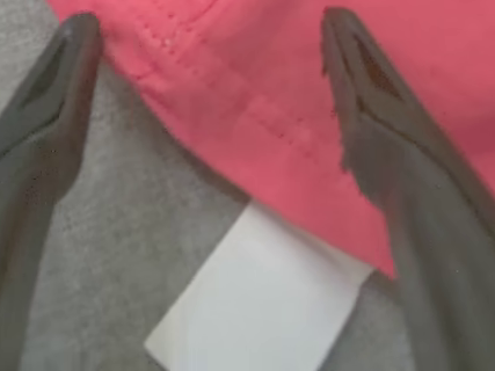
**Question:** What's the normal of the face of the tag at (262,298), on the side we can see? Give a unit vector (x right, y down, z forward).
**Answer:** (0.24, -0.19, -0.95)

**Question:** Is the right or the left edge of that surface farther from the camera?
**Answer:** the right edge

